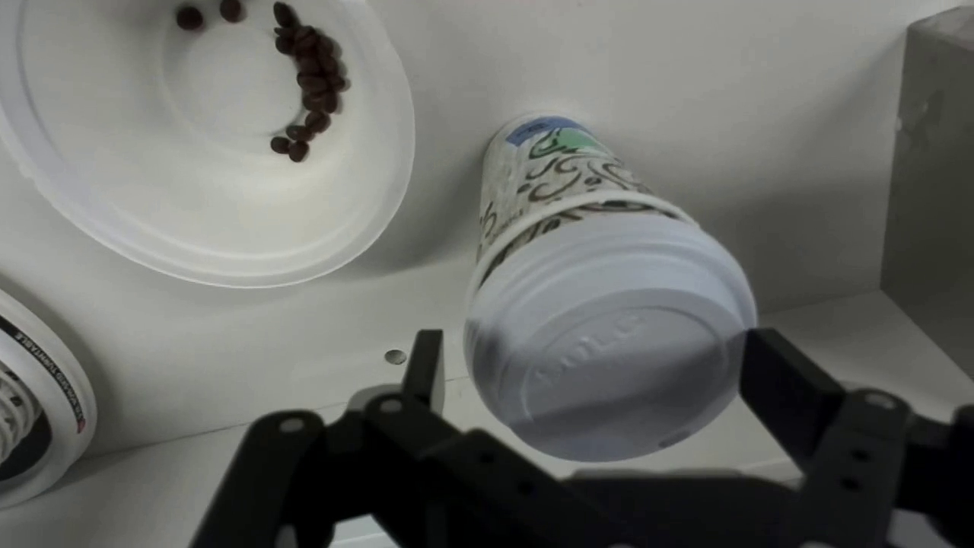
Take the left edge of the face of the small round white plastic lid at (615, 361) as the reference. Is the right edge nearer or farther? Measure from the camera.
farther

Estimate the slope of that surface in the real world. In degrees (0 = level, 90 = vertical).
4°

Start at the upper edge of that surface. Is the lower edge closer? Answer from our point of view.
no

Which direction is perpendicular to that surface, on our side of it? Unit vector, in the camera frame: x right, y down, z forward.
x=0.11, y=0.57, z=-0.81

